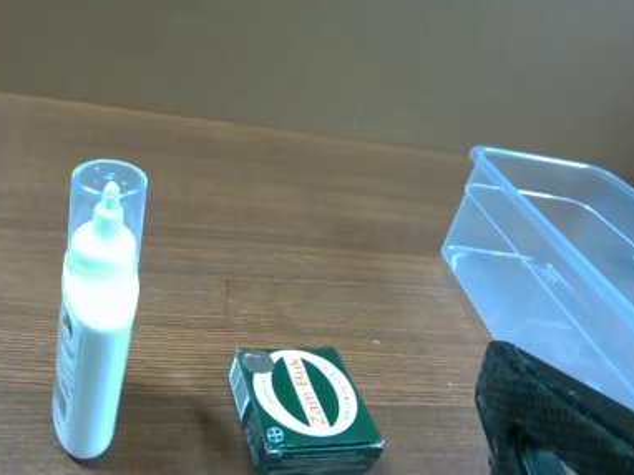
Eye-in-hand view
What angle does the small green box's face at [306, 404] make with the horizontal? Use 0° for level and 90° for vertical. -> 1°
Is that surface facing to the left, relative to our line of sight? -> no
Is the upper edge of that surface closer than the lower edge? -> no
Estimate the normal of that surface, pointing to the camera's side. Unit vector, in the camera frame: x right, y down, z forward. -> [0.27, -0.81, -0.52]
